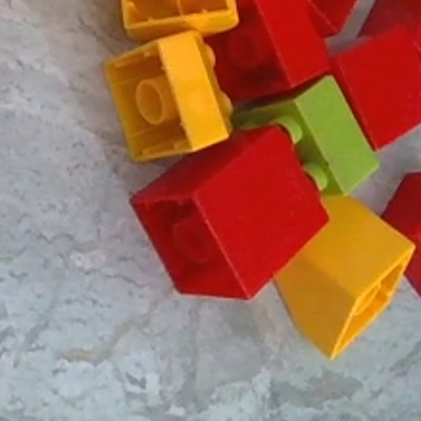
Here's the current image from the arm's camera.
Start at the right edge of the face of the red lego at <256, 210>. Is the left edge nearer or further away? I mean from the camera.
Nearer.
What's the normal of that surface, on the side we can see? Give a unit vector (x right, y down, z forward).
[0.59, -0.06, -0.80]
